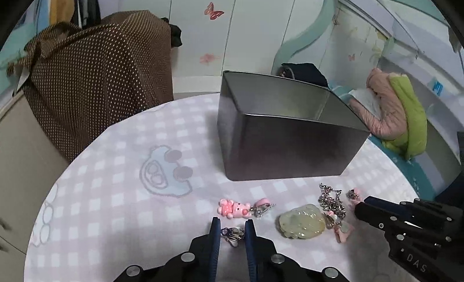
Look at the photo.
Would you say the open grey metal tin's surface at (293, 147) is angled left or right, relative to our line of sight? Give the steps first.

Normal (right, down, forward): [0.16, 0.65, -0.75]
Result: Right

